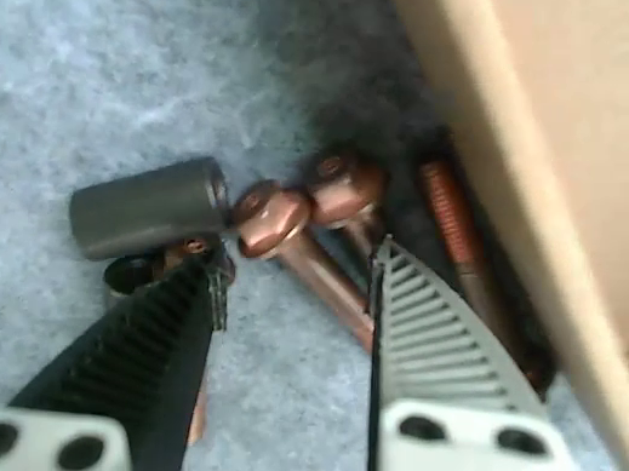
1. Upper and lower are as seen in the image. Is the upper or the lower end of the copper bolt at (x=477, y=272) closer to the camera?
the upper end
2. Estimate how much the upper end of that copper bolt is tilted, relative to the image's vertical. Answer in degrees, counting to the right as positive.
-26
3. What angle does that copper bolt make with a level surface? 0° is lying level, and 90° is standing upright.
6°
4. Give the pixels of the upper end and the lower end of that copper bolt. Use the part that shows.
(x=425, y=163) and (x=536, y=395)
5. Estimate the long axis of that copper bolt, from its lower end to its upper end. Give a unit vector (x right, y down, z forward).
x=-0.45, y=-0.79, z=-0.41
